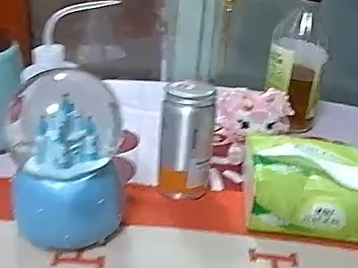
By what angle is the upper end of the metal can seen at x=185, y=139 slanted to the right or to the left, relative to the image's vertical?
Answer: 2 degrees right
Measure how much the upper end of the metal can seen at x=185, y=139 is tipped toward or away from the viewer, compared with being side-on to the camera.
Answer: 21 degrees toward
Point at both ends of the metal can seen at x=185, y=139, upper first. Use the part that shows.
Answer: x=188, y=79 and x=183, y=199
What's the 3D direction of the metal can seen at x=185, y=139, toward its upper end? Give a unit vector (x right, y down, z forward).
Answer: [0.04, -0.94, -0.35]
